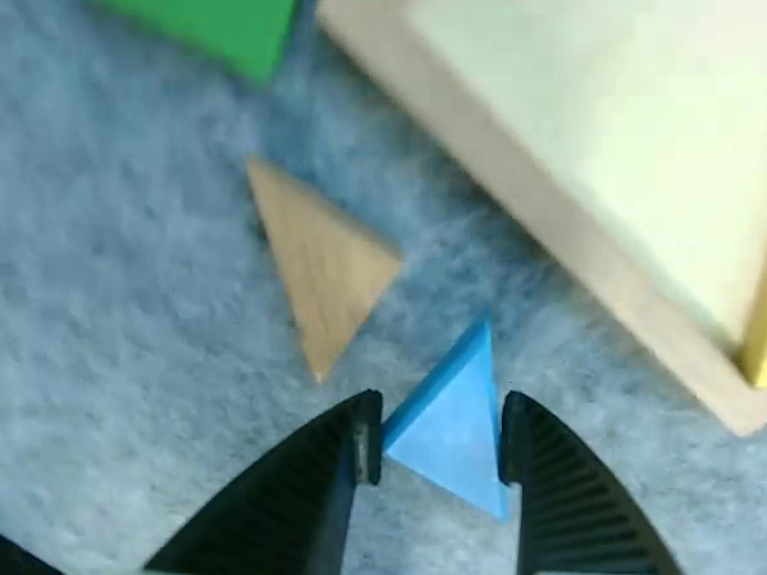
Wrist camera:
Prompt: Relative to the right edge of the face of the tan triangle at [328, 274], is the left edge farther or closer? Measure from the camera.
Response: Farther.

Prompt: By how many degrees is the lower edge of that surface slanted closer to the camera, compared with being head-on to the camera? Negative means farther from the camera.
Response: -24

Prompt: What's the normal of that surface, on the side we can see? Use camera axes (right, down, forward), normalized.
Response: x=-0.15, y=0.42, z=-0.89

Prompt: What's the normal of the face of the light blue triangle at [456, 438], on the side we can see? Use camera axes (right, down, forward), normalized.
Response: x=-0.05, y=0.24, z=-0.97

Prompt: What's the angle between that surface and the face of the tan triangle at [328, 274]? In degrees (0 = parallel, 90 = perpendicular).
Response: 13°.

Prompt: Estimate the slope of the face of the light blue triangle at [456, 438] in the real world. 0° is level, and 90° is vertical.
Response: 14°.

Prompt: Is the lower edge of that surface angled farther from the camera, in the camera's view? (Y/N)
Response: Y

